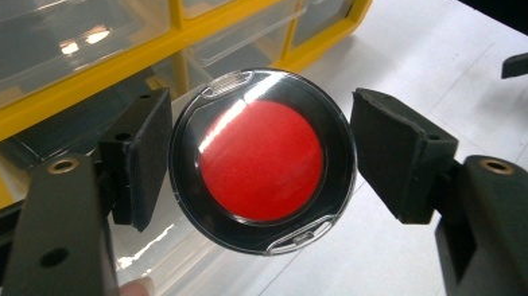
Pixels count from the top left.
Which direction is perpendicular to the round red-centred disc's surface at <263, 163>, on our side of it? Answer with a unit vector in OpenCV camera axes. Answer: x=0.10, y=-0.15, z=-0.98
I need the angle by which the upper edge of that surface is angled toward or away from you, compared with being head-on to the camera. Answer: away from me by 6 deg
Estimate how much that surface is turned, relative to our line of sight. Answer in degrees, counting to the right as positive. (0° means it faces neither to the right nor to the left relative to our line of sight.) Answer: 6
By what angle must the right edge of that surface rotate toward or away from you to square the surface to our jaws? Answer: turn it toward me by 2 deg
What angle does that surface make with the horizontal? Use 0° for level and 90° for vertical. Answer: 21 deg
